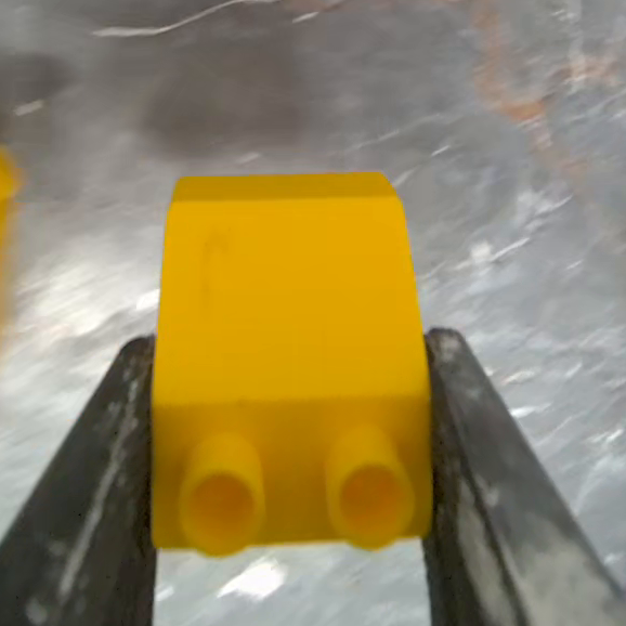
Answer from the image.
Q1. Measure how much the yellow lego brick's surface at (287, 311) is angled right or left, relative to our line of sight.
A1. 5° right

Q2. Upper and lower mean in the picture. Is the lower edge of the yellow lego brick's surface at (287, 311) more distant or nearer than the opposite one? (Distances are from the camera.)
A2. nearer

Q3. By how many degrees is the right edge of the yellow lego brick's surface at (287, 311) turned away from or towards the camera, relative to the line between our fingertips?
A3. 5° away from the camera

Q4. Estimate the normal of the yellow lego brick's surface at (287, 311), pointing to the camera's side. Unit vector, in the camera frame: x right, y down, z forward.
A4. [0.11, -0.29, -0.95]

